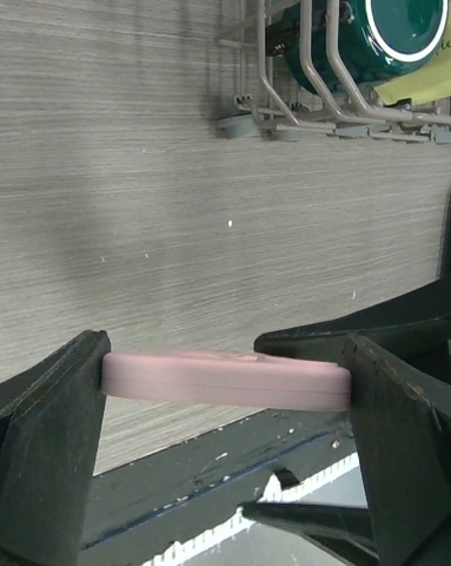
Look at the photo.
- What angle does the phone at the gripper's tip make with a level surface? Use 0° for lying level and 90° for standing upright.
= 34 degrees
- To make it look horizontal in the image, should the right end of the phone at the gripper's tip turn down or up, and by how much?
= Turn it up by 4 degrees
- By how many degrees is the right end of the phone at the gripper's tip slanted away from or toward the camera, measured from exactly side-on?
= Away from the camera by 2 degrees
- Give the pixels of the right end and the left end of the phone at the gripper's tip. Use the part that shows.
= [351, 389] and [101, 372]
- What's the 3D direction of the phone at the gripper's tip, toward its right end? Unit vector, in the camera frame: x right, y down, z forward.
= x=1.00, y=0.07, z=0.01
